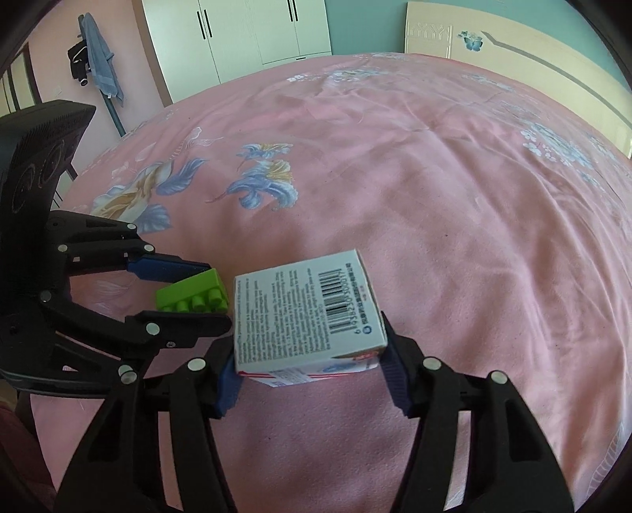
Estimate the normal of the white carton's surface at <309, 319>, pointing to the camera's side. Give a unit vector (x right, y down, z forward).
x=-0.14, y=-0.58, z=-0.80
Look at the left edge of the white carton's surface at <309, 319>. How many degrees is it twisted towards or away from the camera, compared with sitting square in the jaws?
9 deg away from the camera.
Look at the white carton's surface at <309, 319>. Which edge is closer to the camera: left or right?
The right edge.
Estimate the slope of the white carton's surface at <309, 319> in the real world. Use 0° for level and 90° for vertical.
3 deg.
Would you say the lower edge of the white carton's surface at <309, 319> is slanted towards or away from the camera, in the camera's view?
Towards the camera.
